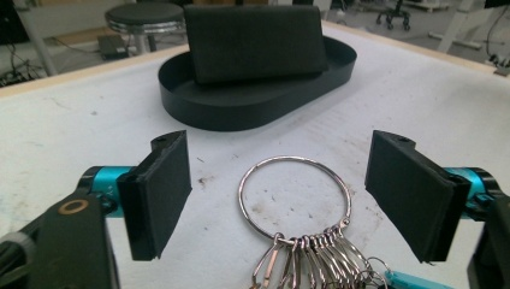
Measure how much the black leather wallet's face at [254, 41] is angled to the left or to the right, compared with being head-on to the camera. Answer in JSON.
{"direction": "right", "degrees": 20}
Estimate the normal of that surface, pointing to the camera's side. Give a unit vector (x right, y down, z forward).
x=0.32, y=0.06, z=-0.94
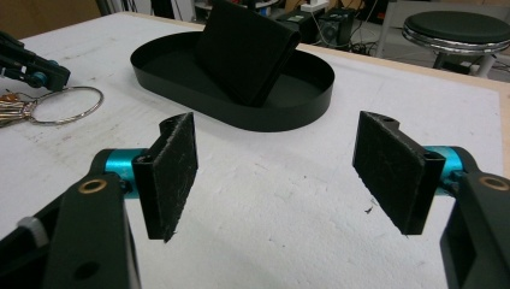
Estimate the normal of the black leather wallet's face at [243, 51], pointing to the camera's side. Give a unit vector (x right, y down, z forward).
x=-0.71, y=-0.13, z=-0.69
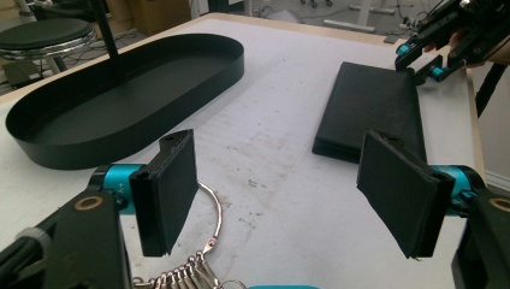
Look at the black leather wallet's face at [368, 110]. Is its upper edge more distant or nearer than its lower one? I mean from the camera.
more distant
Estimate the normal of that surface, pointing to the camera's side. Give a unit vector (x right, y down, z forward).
x=0.01, y=-0.74, z=-0.67
